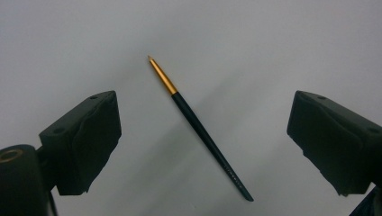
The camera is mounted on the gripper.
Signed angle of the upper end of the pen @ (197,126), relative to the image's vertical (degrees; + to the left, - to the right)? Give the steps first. Ends: upper (148,56); lower (251,202)
Result: 35
